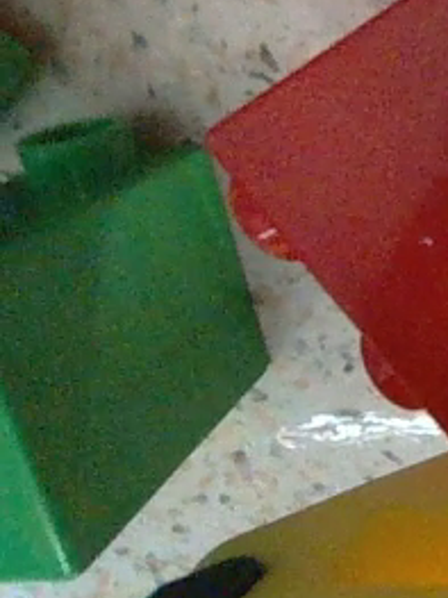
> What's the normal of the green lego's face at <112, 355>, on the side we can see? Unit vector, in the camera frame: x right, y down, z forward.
[0.82, -0.03, -0.57]
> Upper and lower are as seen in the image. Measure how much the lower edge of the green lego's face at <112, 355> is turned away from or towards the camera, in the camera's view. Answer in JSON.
{"direction": "none", "degrees": 0}
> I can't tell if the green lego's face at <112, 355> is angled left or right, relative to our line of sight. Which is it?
Right.
